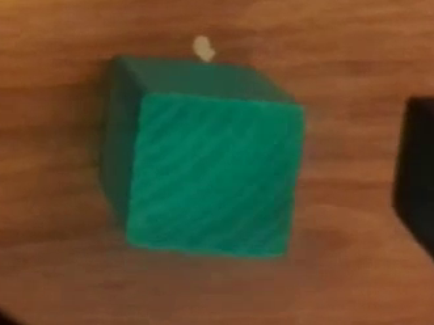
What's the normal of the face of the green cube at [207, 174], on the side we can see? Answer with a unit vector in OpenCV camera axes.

(0.17, 0.29, -0.94)

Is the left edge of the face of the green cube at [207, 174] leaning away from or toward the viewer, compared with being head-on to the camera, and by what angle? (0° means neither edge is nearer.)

toward the viewer by 10°

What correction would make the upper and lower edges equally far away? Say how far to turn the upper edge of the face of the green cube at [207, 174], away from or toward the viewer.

turn it away from the viewer by 18°

